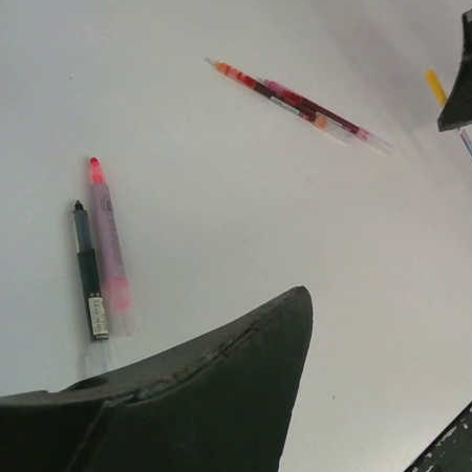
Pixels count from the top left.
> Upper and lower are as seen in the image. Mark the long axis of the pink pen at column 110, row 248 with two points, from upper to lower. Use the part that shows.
column 93, row 157 and column 126, row 336
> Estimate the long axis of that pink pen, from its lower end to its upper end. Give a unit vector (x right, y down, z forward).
(-0.21, -0.90, 0.38)
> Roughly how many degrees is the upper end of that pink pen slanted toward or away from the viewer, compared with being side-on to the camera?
away by 24°
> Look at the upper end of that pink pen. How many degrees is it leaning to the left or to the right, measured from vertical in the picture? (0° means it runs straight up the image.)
left by 10°
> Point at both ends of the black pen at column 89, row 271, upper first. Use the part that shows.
column 77, row 201 and column 100, row 340
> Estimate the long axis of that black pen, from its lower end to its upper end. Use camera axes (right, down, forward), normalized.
(-0.22, -0.88, 0.42)
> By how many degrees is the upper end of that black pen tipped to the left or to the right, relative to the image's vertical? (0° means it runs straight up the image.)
left by 9°
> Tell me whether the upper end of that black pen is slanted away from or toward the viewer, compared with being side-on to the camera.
away
